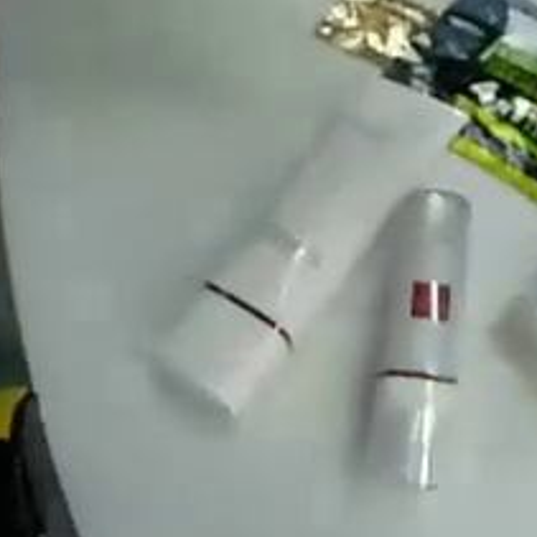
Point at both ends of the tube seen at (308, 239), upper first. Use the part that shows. (422, 83) and (191, 392)
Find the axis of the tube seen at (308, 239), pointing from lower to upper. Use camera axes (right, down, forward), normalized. [0.56, -0.72, 0.42]
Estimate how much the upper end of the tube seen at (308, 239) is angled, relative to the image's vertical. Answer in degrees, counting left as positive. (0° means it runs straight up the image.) -37
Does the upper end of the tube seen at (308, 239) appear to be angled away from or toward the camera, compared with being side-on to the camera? Away.
